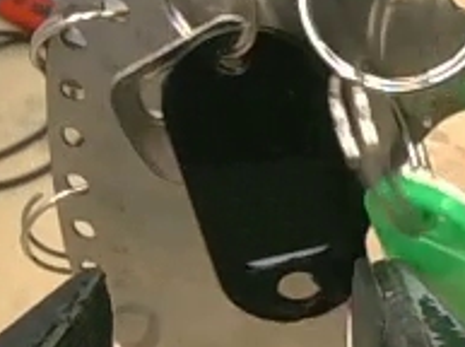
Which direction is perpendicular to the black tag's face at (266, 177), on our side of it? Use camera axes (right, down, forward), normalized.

(0.02, 0.33, -0.94)

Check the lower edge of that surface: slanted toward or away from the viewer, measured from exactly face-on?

away

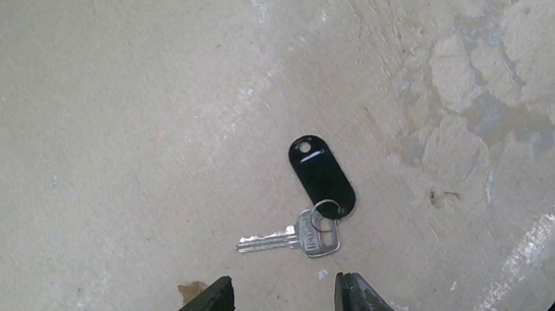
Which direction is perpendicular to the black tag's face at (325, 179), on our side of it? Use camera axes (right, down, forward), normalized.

(-0.13, -0.28, -0.95)

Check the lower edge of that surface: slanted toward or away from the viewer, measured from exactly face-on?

toward

